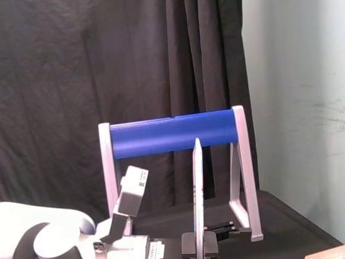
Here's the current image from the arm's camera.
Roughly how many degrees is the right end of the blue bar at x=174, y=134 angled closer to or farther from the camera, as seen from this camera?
farther by 5 deg

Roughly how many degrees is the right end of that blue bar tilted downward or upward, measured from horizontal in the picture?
up by 9 deg

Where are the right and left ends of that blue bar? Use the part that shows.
x=235, y=124 and x=112, y=144

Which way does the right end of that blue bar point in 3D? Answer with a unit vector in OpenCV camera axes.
[0.98, -0.16, 0.08]

